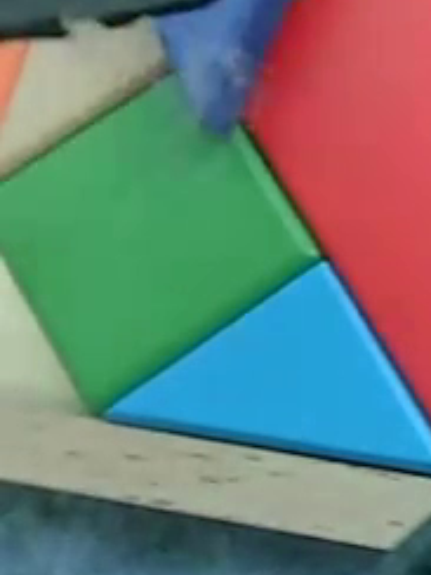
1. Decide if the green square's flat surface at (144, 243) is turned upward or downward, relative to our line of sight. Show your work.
Normal (right, down, forward): [-0.48, -0.16, -0.86]
Result: up
